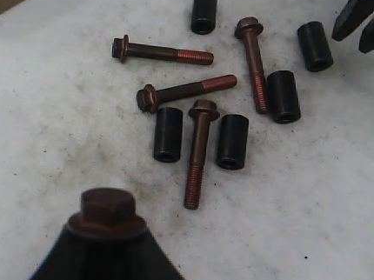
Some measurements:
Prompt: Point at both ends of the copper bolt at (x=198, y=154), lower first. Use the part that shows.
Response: (x=190, y=209) and (x=206, y=99)

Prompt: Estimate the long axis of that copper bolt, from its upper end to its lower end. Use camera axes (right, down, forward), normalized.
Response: x=-0.14, y=0.92, z=-0.36

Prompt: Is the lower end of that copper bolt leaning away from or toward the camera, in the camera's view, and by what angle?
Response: 20 deg toward

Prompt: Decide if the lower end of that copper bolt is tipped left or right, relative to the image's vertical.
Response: left

